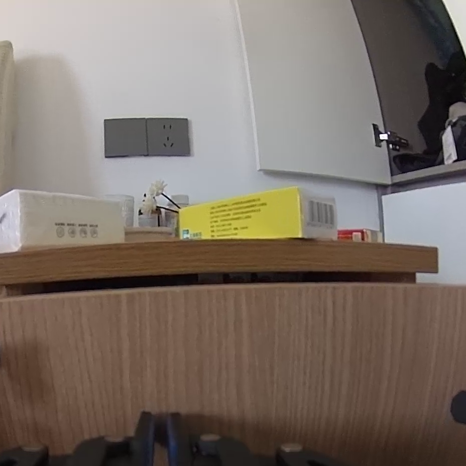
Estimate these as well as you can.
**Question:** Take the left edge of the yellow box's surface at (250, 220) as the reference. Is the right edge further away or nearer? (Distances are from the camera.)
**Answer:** nearer

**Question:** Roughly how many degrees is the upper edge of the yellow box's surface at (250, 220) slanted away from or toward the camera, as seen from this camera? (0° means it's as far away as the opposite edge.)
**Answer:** away by 6°

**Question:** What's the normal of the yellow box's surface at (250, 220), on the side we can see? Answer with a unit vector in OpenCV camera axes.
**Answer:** (-0.73, -0.04, -0.68)

